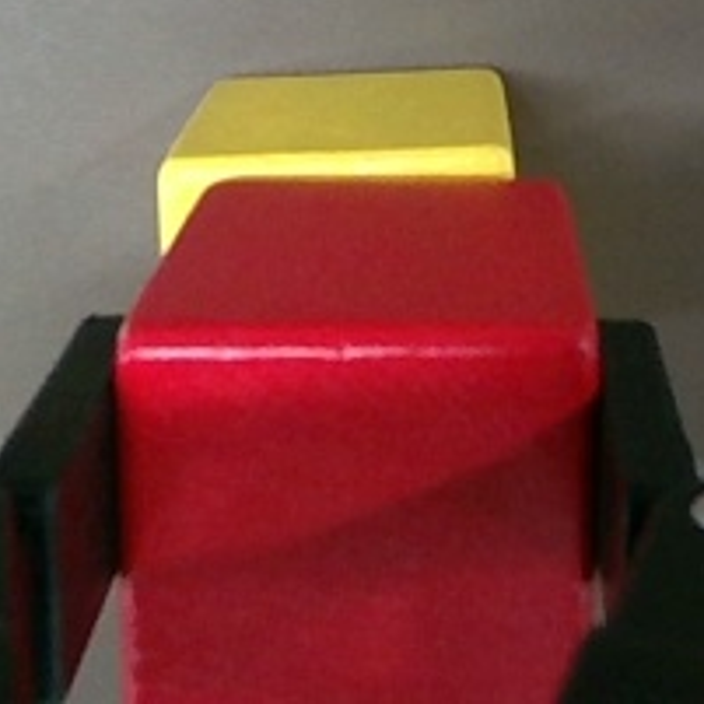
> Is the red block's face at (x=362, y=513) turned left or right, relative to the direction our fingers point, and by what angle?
0°
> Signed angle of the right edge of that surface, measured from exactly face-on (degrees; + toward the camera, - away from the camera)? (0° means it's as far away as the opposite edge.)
3
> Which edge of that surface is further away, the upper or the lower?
lower
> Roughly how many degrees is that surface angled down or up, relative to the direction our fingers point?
down by 4°
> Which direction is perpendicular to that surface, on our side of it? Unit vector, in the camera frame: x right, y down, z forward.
x=-0.06, y=0.47, z=-0.88
